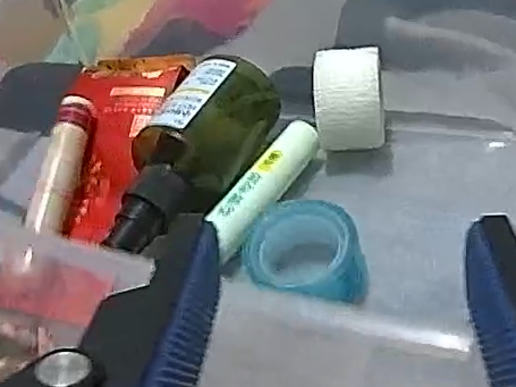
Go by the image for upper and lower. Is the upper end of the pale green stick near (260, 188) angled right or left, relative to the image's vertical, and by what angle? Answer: 40° right
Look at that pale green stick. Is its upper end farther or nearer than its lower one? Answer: Farther
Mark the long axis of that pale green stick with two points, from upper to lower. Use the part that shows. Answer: (313, 125) and (208, 251)
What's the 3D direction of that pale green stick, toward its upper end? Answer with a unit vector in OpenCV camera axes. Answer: [0.54, -0.65, 0.53]
